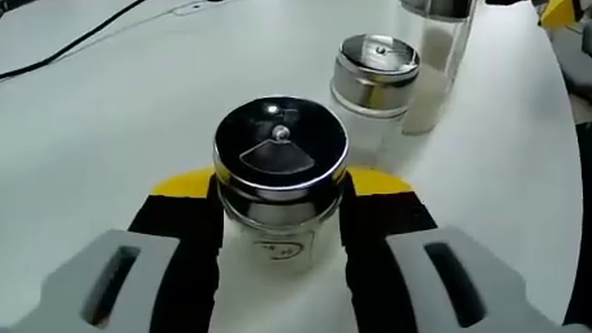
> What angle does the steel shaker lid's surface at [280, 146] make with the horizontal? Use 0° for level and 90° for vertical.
16°
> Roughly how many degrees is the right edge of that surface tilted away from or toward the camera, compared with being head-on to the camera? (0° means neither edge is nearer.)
Away by 1°
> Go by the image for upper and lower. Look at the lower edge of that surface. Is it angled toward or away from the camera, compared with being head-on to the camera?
Toward
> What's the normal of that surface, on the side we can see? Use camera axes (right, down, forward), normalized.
(0.07, -0.37, -0.93)
